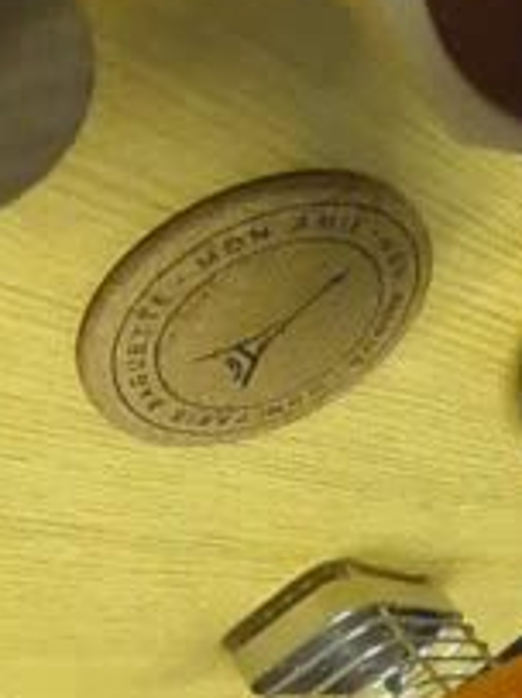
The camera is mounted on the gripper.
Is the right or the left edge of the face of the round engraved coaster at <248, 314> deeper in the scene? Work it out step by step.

Normal (right, down, forward): x=0.35, y=0.69, z=-0.64
Result: Right

